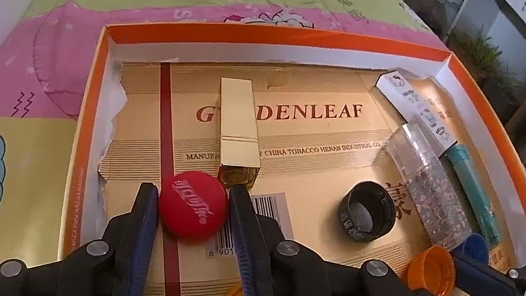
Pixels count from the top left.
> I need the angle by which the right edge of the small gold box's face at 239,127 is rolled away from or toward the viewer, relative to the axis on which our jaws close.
2 degrees away from the viewer
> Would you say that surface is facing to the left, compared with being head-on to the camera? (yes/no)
no
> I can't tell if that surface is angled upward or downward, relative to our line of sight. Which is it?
upward
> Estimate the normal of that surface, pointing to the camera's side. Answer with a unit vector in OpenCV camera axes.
x=0.21, y=-0.63, z=-0.75
